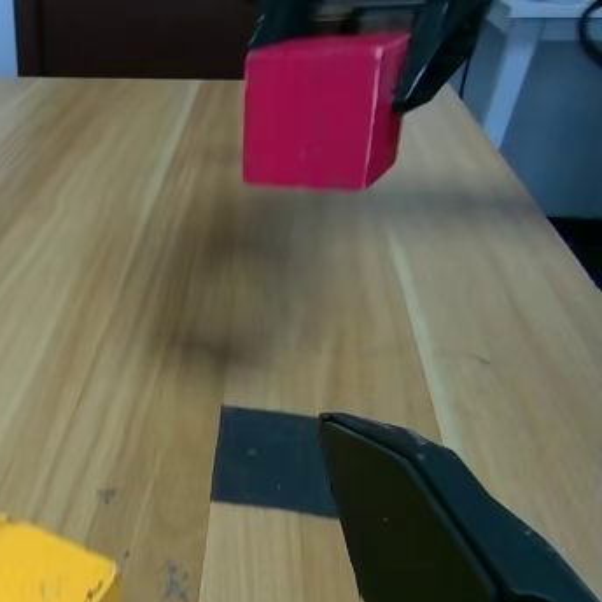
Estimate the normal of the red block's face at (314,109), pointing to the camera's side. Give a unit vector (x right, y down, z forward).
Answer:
(-0.18, 0.10, -0.98)
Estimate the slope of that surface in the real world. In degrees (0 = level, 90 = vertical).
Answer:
70 deg.
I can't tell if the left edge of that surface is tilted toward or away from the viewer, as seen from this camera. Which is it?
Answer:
Away.
